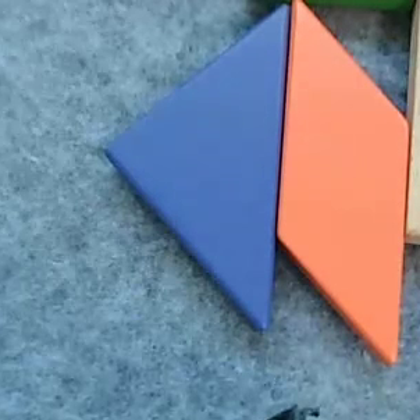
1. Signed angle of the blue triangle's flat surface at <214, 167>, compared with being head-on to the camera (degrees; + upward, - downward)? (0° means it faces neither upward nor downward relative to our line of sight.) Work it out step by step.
Normal (right, down, forward): [-0.10, -0.23, -0.97]
Result: 17
